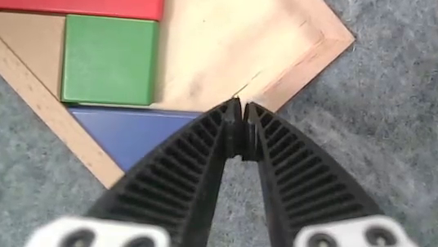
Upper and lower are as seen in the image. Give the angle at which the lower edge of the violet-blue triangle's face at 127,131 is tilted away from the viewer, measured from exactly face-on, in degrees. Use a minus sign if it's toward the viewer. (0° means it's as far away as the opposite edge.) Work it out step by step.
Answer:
Normal (right, down, forward): x=0.00, y=0.17, z=-0.99
Result: 11
